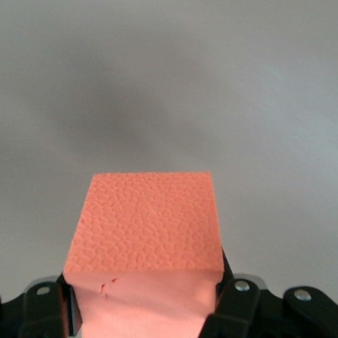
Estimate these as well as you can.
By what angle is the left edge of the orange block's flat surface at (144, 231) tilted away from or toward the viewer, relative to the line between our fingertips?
1° toward.
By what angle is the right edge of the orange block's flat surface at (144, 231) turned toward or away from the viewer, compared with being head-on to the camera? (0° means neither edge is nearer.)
4° toward.
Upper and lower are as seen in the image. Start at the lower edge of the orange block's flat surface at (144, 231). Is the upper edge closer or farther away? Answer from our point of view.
Farther away.
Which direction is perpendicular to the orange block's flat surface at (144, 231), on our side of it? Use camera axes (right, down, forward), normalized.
(0.00, -0.82, -0.58)
